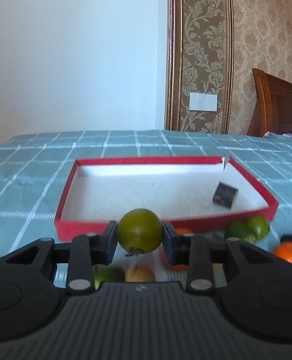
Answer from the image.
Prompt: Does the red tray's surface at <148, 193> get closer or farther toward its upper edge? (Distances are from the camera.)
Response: Farther.

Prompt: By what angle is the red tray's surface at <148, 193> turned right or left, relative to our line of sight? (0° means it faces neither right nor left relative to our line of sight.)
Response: Right by 6 degrees.

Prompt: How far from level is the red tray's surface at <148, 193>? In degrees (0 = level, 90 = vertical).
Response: 1 degree.

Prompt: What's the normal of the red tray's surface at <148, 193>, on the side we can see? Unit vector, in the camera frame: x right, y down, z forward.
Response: (0.05, -0.87, -0.48)

